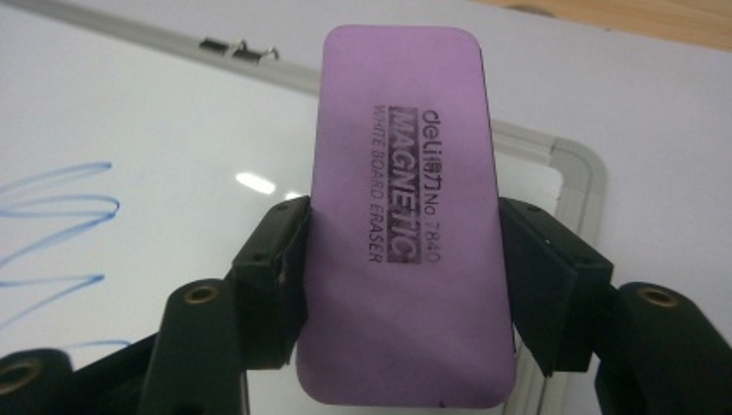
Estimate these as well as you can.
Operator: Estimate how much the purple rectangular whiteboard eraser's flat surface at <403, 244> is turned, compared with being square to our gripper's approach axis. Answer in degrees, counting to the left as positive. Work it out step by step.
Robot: Normal (right, down, forward): x=-0.04, y=-0.29, z=-0.96
Fingers: x=-0.01, y=-0.31, z=0.95
Result: 3
